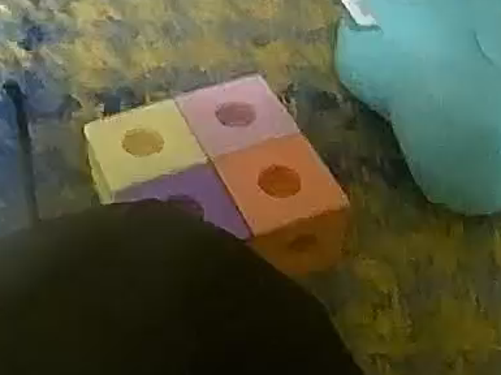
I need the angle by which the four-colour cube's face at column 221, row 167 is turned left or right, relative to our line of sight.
0 deg.
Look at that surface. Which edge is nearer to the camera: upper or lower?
Lower.
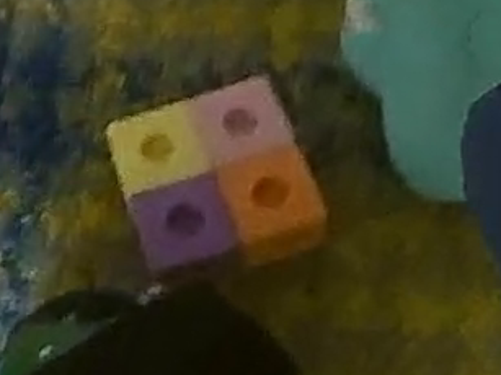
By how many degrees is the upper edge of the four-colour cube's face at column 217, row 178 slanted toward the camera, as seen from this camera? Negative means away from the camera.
-26
